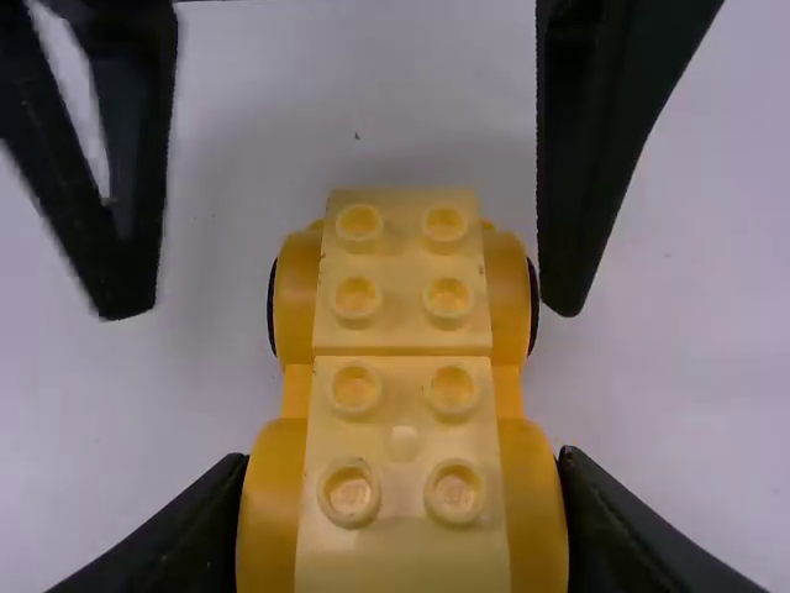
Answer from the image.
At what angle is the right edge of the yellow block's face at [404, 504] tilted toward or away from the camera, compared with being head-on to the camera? away by 1°
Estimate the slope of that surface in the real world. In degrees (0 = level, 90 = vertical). 3°
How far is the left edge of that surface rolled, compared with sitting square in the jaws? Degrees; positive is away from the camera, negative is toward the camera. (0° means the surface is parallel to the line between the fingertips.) -1
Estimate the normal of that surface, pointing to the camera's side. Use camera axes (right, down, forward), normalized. x=0.00, y=-0.46, z=-0.89
